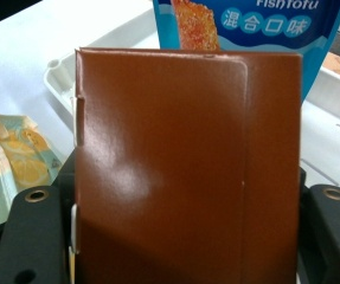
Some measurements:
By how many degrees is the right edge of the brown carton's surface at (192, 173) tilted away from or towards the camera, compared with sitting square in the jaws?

towards by 4°

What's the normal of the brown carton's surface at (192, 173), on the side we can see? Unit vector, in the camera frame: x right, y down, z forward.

(-0.01, 0.05, -1.00)

